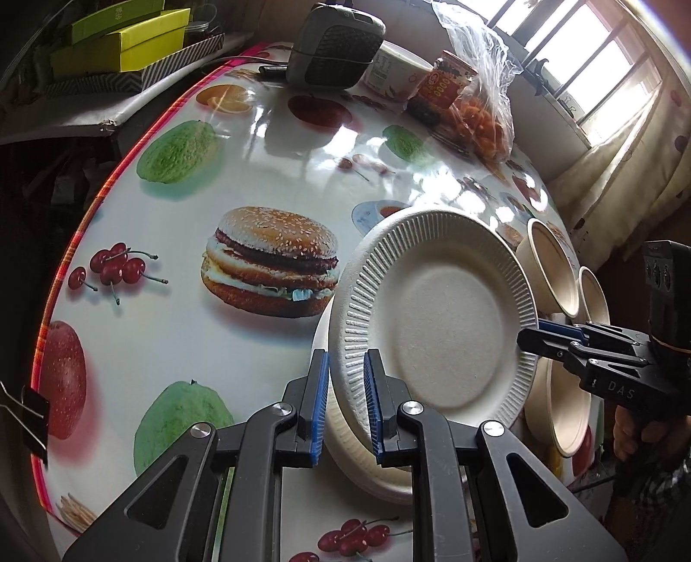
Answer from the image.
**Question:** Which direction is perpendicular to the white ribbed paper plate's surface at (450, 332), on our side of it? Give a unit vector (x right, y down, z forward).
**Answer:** (0.32, -0.28, -0.91)

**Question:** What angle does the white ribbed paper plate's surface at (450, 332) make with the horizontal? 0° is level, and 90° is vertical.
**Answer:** 9 degrees

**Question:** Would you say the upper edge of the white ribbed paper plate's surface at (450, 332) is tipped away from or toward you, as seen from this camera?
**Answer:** Away from me

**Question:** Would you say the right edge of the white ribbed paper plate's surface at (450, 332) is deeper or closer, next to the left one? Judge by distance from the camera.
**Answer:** Deeper

